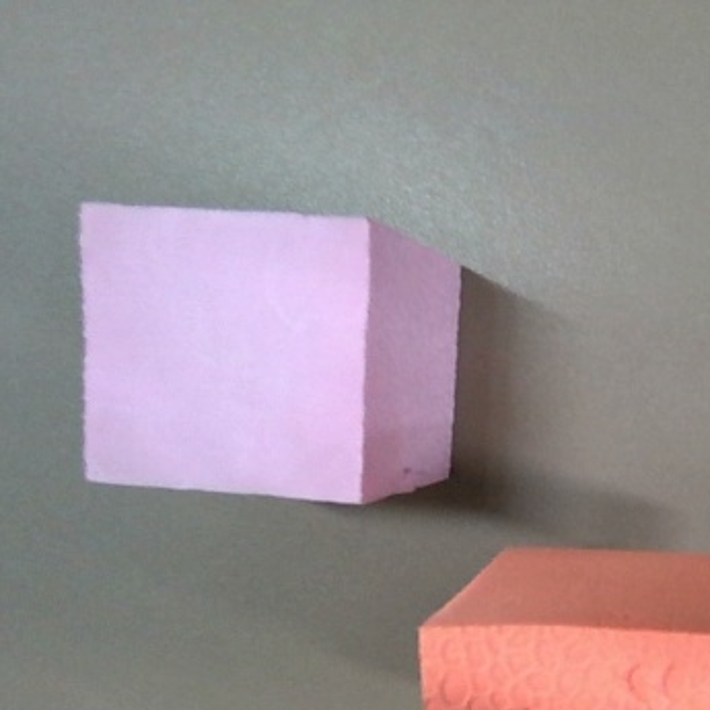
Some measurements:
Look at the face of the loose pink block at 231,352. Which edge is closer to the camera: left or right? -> right
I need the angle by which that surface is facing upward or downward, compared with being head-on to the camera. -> up by 2°
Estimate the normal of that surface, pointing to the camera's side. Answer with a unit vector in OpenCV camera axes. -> x=-0.40, y=-0.03, z=-0.92
